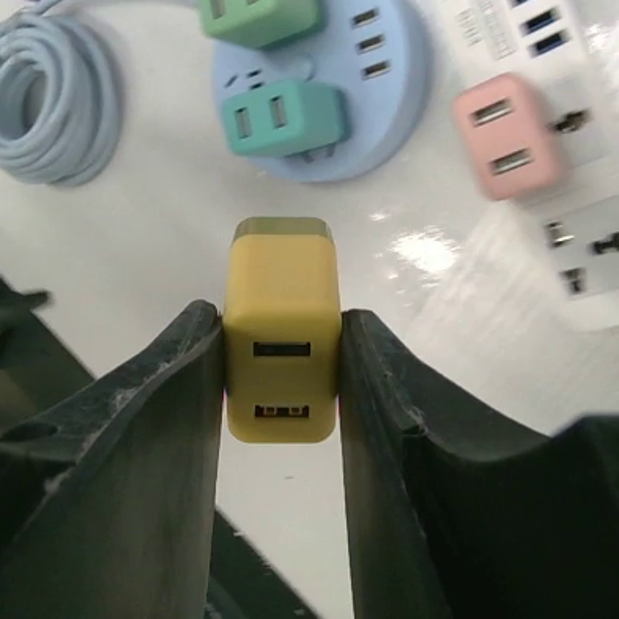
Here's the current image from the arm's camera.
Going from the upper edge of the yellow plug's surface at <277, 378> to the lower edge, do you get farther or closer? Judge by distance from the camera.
farther
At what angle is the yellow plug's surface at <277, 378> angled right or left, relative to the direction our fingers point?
right by 1 degree
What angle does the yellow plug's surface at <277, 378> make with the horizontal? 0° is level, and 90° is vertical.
35 degrees
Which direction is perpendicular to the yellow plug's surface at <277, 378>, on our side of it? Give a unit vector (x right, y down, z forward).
x=0.03, y=0.53, z=-0.85
